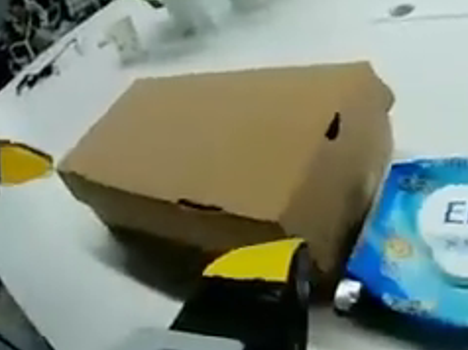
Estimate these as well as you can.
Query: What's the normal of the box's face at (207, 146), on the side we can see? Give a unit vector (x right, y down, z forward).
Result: (-0.45, -0.67, -0.59)
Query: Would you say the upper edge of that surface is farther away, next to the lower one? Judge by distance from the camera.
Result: yep
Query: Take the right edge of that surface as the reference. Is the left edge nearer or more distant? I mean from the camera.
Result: more distant
